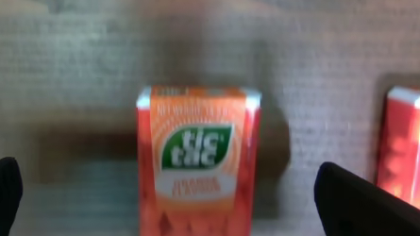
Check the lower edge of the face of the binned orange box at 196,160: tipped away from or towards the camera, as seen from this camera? Away
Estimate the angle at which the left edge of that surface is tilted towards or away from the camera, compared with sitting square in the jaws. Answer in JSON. {"direction": "towards", "degrees": 5}
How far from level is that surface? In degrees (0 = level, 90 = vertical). 2°
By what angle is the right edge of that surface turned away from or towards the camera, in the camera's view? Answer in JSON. {"direction": "away", "degrees": 8}
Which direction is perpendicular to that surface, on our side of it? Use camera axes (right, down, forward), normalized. x=0.16, y=0.33, z=-0.93
